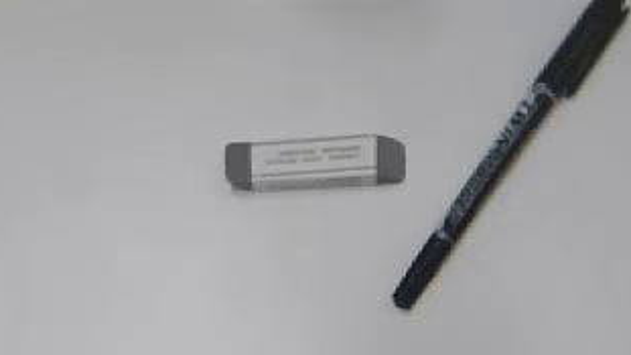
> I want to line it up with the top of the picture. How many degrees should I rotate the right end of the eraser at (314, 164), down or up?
Turn it 3 degrees down.
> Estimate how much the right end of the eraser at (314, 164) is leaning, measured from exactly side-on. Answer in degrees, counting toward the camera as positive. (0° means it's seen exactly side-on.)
1
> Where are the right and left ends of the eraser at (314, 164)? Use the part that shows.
(404, 158) and (225, 169)
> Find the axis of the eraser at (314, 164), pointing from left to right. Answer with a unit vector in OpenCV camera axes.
(1.00, -0.05, -0.02)
